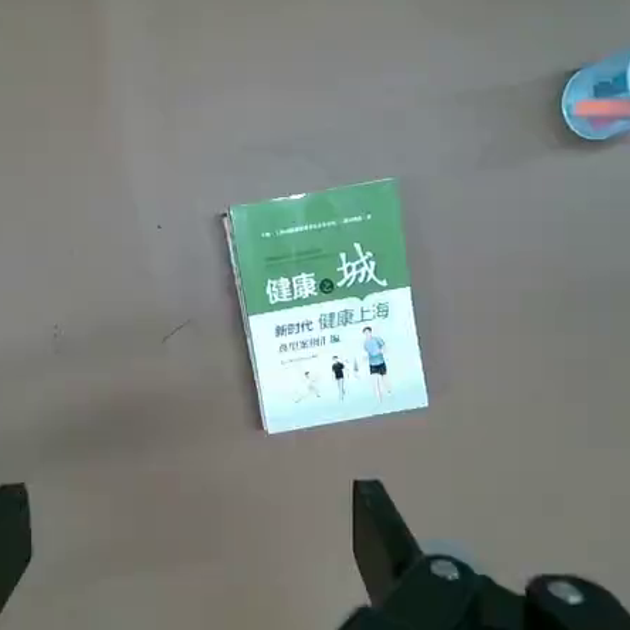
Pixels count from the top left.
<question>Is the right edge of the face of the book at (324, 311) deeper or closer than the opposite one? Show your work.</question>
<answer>Normal (right, down, forward): [0.21, 0.11, -0.97]
Result: deeper</answer>
